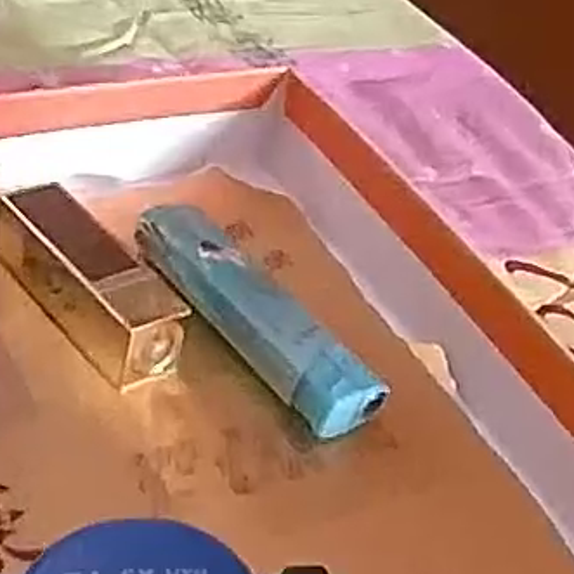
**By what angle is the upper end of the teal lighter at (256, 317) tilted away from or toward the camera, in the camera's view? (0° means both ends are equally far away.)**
Away by 33°.

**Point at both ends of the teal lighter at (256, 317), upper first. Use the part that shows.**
(150, 207) and (361, 429)

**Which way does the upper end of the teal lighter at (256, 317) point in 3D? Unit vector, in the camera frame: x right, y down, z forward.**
(-0.60, -0.60, 0.53)

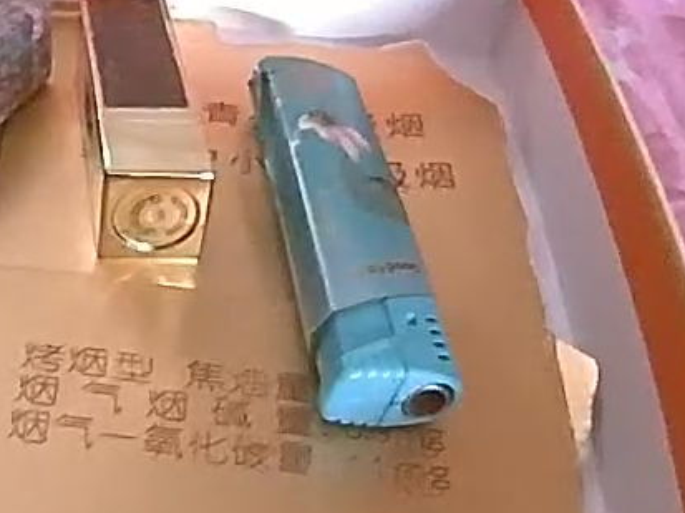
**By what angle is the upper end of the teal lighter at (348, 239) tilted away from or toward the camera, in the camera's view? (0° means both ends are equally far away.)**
Away by 47°.

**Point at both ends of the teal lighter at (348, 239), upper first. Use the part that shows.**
(288, 50) and (396, 432)

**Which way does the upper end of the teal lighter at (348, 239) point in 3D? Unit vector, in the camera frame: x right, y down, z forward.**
(-0.19, -0.70, 0.69)

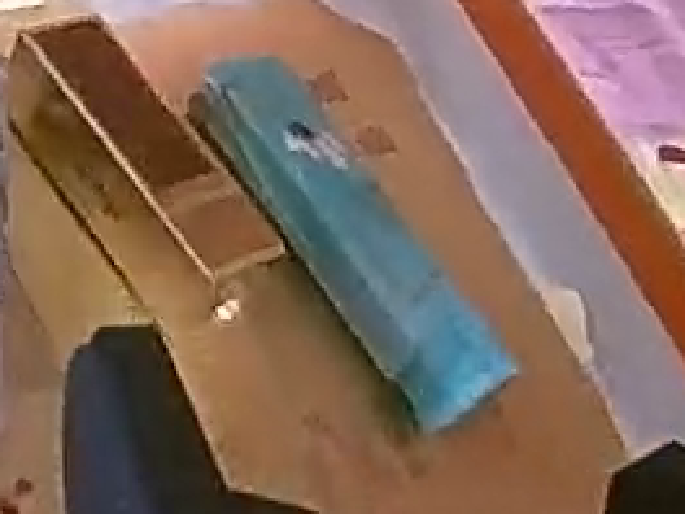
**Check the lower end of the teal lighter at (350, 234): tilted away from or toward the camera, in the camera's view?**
Toward.

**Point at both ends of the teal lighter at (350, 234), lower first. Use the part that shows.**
(477, 406) and (219, 63)

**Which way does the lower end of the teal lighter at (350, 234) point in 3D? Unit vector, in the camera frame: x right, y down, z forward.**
(0.57, 0.75, -0.32)

